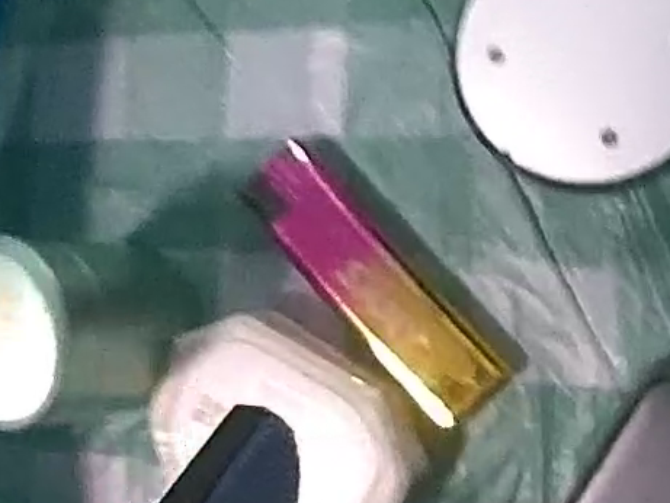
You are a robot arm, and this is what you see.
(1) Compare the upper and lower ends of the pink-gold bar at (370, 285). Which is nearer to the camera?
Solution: Lower
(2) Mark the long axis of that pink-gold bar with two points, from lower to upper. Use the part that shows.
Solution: (478, 407) and (267, 160)
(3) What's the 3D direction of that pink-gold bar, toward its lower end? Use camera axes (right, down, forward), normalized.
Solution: [0.63, 0.74, -0.26]
